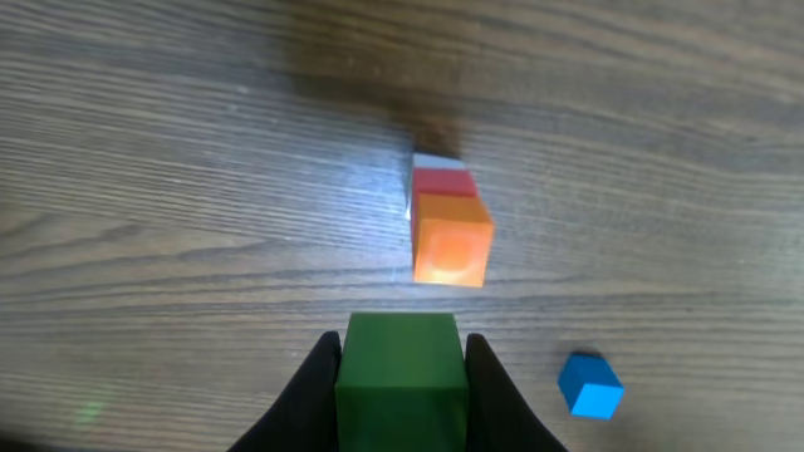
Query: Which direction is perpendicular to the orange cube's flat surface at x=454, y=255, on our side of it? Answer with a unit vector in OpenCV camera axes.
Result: [0.02, 0.36, -0.93]
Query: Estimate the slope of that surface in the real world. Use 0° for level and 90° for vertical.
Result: 3°
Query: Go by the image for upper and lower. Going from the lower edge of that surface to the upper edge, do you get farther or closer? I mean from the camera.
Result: Closer
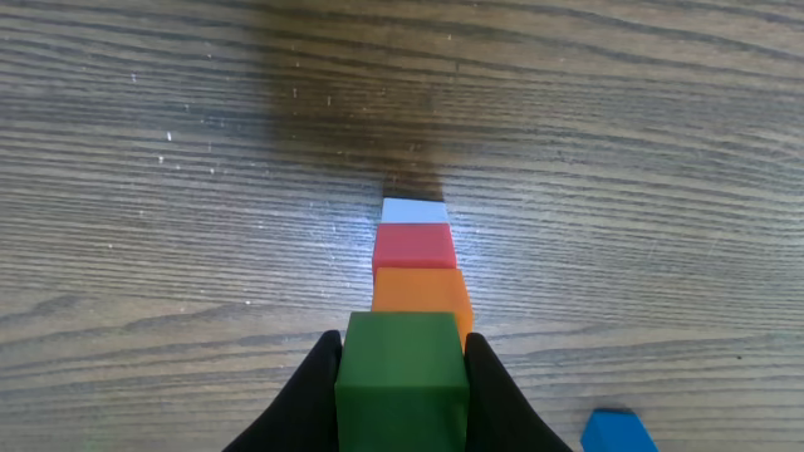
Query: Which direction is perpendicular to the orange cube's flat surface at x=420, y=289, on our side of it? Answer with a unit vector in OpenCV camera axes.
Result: [0.00, -0.87, -0.49]
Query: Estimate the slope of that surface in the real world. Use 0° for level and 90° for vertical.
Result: 85°
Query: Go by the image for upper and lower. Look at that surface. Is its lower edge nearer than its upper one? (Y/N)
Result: Y
